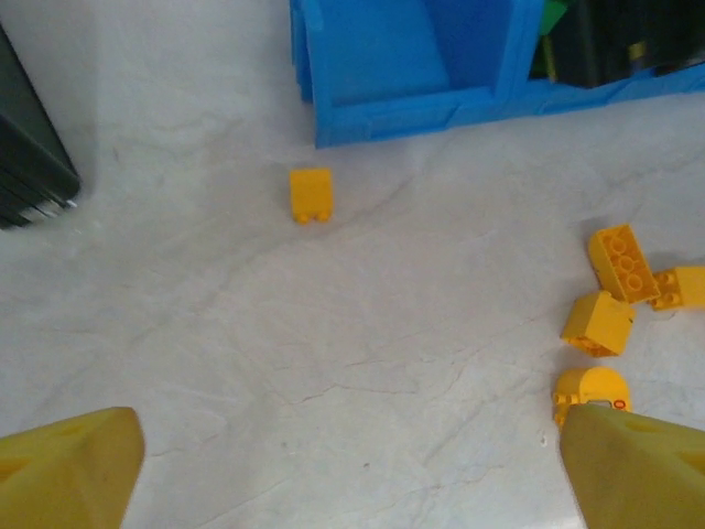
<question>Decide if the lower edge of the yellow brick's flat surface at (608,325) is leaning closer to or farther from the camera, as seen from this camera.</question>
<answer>closer</answer>
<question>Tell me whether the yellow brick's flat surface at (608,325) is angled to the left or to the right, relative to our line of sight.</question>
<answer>right</answer>
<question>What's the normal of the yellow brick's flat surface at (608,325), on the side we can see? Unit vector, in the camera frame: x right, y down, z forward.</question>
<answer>(0.08, -0.26, -0.96)</answer>
